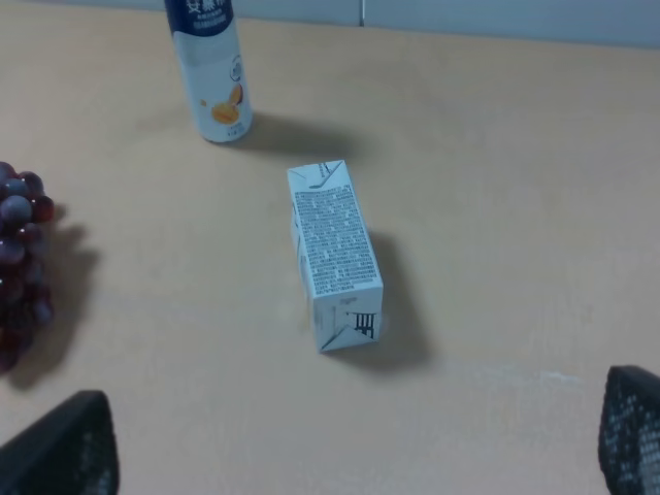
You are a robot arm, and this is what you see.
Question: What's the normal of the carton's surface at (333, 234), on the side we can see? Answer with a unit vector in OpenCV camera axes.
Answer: [0.00, -0.64, -0.77]

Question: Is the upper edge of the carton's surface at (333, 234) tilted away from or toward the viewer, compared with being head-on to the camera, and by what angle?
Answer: 41° away

